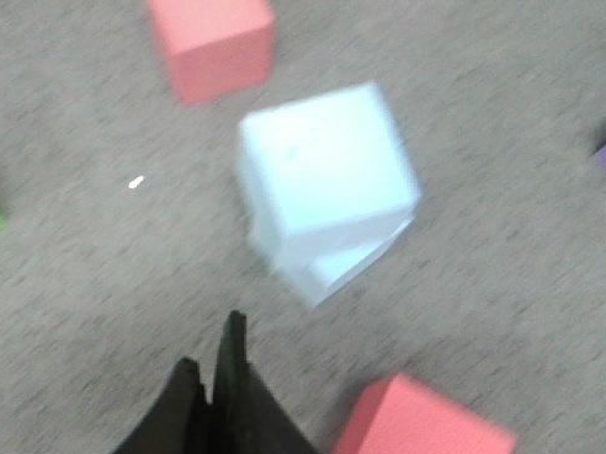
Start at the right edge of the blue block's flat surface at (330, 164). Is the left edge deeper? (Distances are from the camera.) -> no
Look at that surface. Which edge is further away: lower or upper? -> upper
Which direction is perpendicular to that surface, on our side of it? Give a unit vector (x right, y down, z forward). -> x=0.13, y=-0.36, z=-0.92
